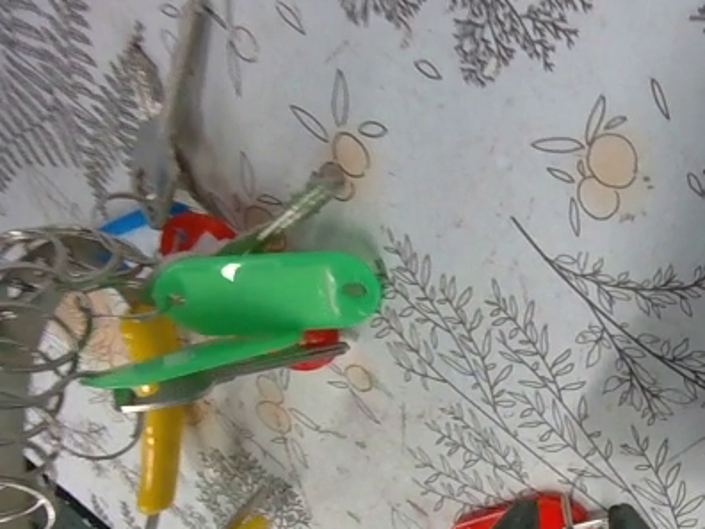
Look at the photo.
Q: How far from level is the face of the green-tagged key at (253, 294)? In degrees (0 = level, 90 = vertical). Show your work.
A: Normal (right, down, forward): [-0.17, 0.29, -0.94]
Up: [-0.62, 0.34, -0.70]
Result: 29 degrees.
